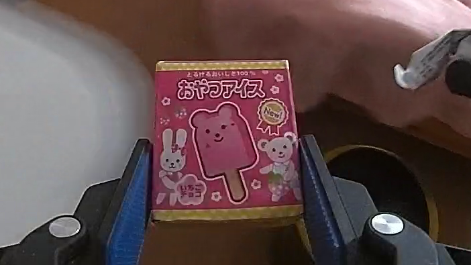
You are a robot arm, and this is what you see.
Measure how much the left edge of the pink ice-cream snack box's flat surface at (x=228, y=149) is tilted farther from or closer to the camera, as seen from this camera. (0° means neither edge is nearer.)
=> 5° closer to the camera
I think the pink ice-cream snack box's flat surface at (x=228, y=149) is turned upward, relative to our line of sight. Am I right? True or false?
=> true
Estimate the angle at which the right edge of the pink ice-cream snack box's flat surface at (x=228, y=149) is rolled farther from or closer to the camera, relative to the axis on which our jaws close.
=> 3° farther from the camera
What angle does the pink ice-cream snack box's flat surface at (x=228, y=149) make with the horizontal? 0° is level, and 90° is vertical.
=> 10°
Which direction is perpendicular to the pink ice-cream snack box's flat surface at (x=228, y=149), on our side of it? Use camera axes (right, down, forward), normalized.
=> [0.09, -0.34, -0.94]
